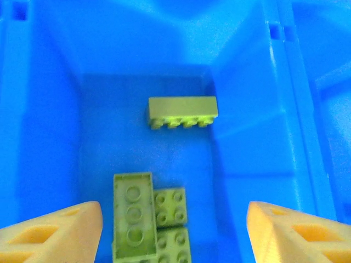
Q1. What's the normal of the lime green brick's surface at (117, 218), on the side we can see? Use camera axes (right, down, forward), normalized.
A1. (0.20, -0.45, -0.87)

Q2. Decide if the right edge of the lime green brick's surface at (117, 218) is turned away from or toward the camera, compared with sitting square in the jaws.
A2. away

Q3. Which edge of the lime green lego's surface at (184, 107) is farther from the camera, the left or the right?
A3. the right edge

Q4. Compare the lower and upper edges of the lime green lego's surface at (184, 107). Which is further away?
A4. the upper edge

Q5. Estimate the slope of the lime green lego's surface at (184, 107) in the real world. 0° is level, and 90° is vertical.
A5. 2 degrees

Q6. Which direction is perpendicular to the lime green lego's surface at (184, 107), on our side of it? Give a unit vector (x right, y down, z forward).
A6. (0.20, -0.25, -0.95)

